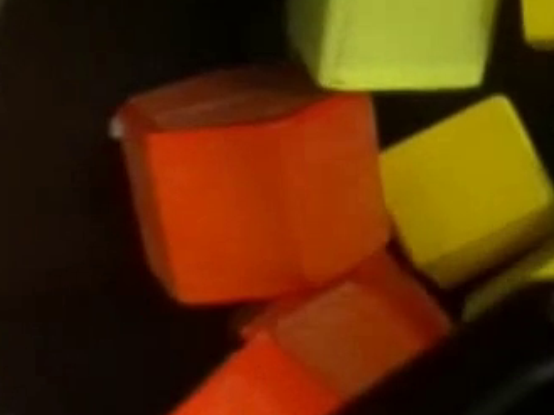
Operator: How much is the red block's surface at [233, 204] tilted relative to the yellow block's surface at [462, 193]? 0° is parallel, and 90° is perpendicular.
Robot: 10°.
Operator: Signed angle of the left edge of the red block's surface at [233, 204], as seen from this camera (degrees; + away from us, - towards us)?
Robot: 2
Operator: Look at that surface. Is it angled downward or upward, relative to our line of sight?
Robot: Down.
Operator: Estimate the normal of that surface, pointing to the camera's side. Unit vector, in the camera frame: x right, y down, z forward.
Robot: x=-0.01, y=0.27, z=-0.96
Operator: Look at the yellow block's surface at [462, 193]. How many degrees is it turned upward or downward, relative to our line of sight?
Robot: Down by 8°.
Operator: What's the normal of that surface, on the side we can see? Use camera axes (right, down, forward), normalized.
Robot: x=-0.14, y=0.15, z=-0.98
